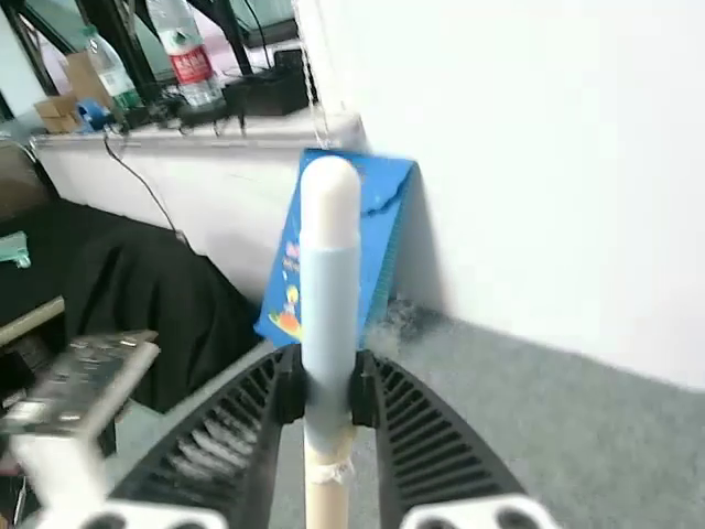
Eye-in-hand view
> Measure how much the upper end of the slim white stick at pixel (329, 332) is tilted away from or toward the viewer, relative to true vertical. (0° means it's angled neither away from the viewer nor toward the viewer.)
3° toward the viewer.
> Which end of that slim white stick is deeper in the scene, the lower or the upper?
The lower end.
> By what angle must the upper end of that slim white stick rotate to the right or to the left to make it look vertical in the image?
Turn it 1° to the left.
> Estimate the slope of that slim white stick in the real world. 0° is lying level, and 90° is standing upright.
70°.
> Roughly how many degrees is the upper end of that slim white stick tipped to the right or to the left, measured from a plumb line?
20° to the right.
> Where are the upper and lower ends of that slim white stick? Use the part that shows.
(331, 155) and (326, 528)
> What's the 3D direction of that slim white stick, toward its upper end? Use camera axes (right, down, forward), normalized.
[0.03, -0.90, -0.44]
